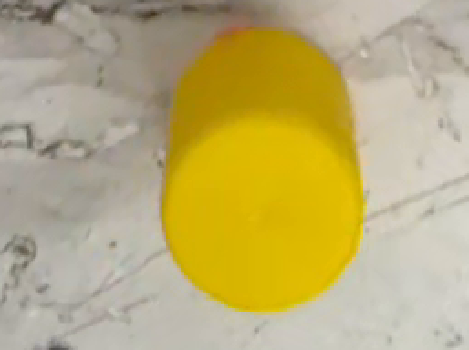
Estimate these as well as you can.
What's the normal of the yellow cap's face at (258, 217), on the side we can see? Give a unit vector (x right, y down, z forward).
(0.00, 0.48, -0.88)

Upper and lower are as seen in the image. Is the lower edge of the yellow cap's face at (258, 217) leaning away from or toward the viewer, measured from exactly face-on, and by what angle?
Away from the viewer by 30°.

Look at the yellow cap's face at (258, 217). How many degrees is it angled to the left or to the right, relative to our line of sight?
To the right by 1°.

